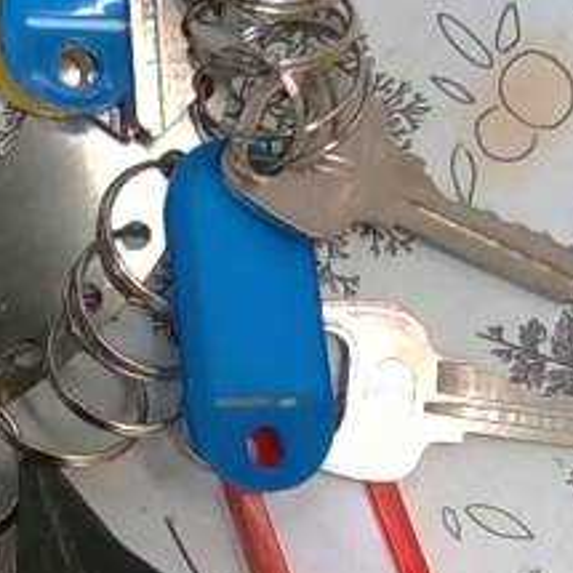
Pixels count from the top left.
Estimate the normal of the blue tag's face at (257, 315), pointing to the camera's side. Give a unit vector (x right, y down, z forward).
[0.27, -0.28, -0.92]

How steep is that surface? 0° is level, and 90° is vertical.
13°.

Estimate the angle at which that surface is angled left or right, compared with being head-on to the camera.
15° right.

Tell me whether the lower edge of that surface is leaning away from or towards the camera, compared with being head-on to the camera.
Towards the camera.

